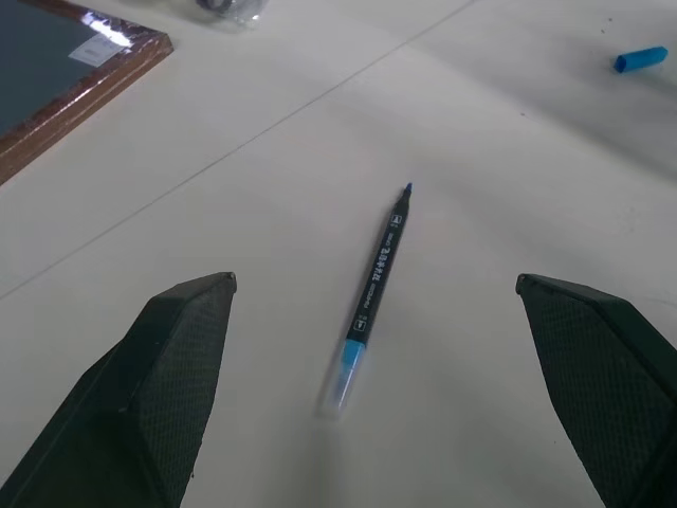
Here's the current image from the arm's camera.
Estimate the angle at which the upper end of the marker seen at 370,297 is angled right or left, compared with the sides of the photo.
right by 19 deg
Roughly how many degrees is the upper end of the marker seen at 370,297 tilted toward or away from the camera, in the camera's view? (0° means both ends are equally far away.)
away by 27 deg
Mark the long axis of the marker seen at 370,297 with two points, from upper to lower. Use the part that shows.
410,183 and 329,415
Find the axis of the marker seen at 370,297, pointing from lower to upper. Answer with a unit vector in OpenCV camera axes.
(0.34, -0.81, 0.48)
